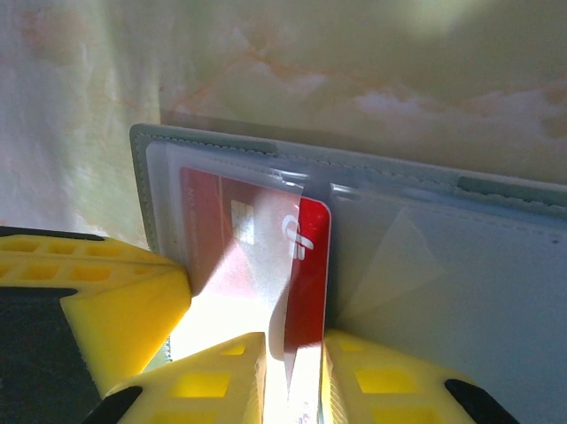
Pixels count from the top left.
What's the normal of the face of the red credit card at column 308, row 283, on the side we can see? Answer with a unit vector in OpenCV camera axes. [-0.66, 0.20, -0.73]
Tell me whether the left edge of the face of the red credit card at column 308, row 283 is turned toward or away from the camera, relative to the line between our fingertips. Away from the camera.
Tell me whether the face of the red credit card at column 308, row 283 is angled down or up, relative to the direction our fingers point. Up.
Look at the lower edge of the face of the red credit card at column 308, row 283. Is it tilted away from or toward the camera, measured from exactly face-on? Away from the camera.
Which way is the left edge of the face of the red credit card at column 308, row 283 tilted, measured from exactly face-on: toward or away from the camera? Away from the camera.
